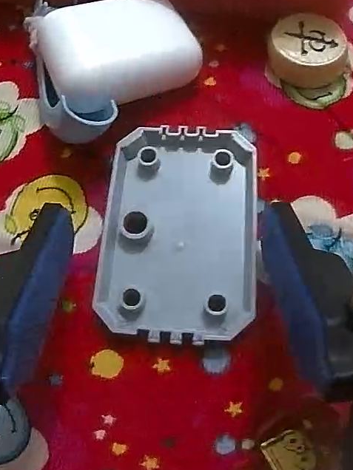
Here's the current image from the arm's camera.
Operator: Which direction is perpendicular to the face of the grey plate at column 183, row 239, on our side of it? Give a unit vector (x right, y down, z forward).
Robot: x=-0.06, y=-0.30, z=-0.95
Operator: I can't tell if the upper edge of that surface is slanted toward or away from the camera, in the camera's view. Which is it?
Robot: away
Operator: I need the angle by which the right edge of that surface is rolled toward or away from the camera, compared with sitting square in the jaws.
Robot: toward by 4°
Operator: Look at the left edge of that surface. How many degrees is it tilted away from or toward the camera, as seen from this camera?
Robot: away by 2°
